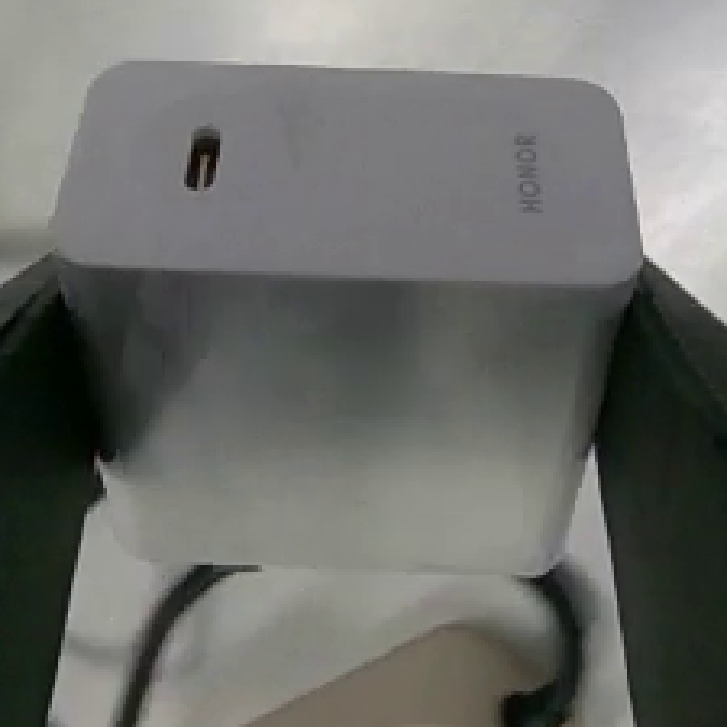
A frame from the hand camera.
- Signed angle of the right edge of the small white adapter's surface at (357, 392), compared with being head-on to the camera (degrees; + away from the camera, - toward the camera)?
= -4
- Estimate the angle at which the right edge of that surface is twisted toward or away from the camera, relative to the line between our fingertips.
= toward the camera by 1 degree
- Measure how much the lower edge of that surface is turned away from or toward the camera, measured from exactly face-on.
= away from the camera by 56 degrees
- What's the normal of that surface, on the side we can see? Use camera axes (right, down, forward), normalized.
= x=-0.03, y=0.82, z=-0.58
